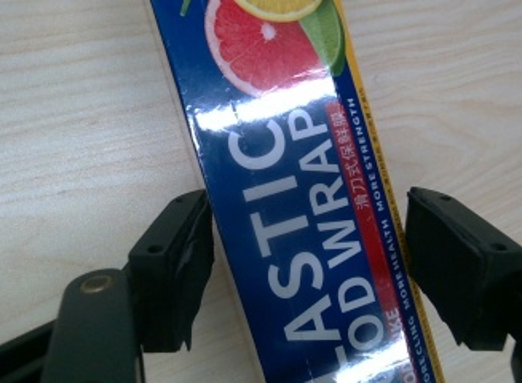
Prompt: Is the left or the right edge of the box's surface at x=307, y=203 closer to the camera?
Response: left

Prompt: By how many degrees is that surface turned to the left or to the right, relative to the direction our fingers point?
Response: 11° right

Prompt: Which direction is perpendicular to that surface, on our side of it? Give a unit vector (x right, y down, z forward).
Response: (0.14, -0.04, -0.99)

